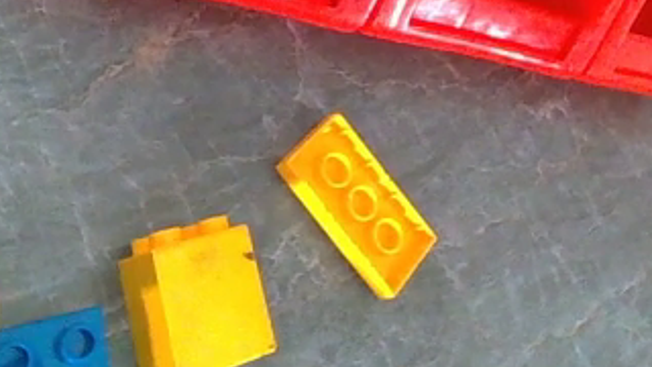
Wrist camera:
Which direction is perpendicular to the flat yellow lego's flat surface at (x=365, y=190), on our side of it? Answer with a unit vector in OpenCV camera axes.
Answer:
x=0.51, y=-0.20, z=-0.84
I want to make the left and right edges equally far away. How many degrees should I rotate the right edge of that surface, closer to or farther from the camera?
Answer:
turn it 34° closer to the camera
